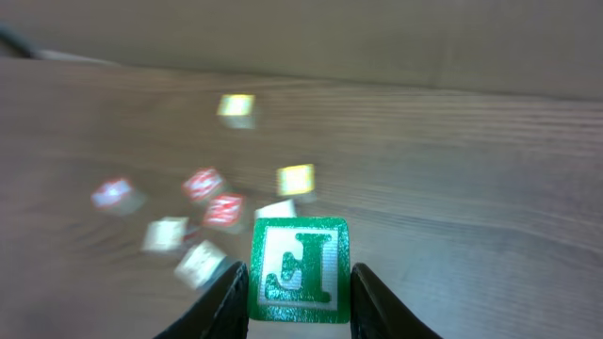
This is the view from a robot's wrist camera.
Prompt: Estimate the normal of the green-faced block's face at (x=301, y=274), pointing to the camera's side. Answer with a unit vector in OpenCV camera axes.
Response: (-0.14, -0.36, -0.92)

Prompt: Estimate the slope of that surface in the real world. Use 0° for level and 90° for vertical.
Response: 6°

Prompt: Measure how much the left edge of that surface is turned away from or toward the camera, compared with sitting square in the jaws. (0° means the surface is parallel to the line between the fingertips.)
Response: away by 8°

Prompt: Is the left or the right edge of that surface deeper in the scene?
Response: left

